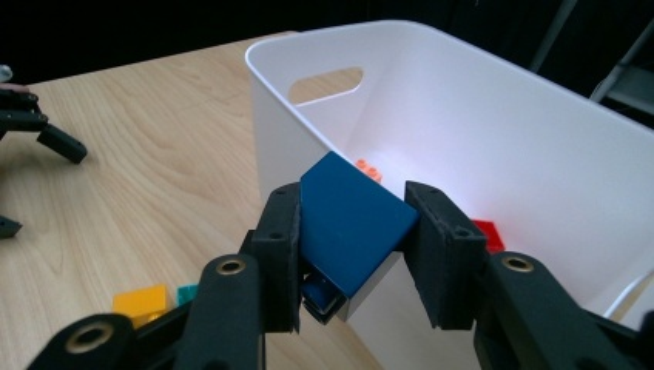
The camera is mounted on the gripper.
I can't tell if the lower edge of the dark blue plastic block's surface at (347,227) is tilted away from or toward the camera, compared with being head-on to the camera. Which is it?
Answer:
toward
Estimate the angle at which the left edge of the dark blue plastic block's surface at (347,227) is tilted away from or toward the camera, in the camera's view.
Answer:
away by 1°
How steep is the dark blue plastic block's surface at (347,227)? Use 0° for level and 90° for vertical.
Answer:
16°
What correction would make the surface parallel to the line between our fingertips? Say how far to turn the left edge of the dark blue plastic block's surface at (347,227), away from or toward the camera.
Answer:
turn it toward the camera by 4°
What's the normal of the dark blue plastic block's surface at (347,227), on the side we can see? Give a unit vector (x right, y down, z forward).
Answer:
[-0.06, -0.54, -0.84]
